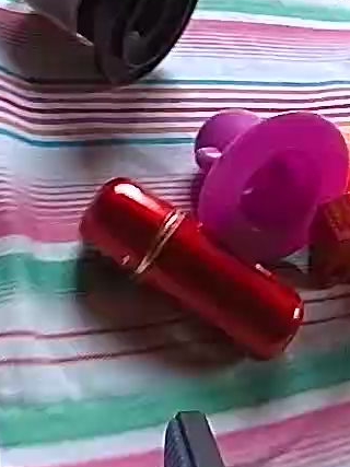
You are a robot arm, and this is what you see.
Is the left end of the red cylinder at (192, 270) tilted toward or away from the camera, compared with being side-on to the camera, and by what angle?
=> toward the camera by 4 degrees
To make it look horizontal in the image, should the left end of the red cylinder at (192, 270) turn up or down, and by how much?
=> turn it down by 36 degrees
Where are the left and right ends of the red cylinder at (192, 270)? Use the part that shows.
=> (92, 198) and (291, 343)
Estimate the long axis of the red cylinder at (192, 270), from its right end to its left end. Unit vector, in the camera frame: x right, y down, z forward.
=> (-0.81, -0.59, -0.01)
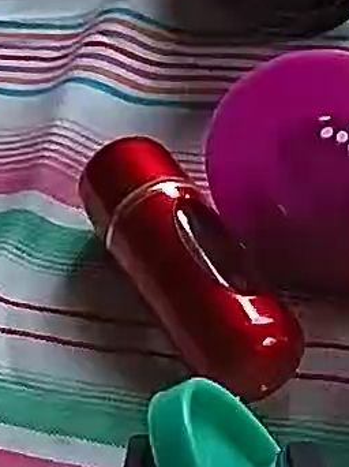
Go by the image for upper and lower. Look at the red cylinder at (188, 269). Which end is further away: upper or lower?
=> the upper end
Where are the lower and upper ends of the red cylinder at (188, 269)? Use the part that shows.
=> (275, 390) and (102, 148)
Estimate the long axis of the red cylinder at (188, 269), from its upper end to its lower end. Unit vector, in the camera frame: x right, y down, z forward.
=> (0.50, 0.69, -0.53)
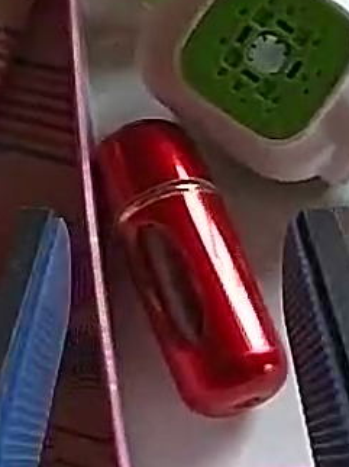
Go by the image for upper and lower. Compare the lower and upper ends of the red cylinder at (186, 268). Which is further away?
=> the upper end
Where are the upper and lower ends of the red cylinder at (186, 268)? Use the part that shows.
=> (125, 126) and (248, 410)
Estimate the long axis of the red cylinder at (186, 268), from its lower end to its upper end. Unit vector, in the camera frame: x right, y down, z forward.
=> (-0.36, -0.84, 0.40)
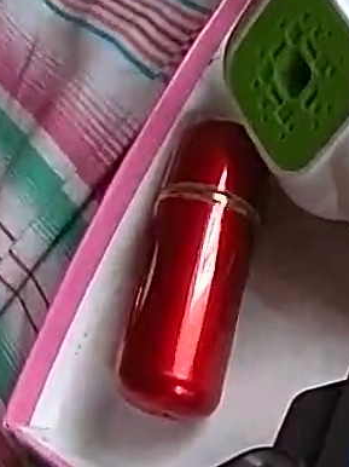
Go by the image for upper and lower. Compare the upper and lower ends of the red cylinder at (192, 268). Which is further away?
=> the upper end
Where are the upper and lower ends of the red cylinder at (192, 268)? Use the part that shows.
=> (229, 121) and (163, 417)
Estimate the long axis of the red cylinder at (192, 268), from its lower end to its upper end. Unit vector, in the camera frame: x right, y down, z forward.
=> (0.24, -0.91, 0.33)
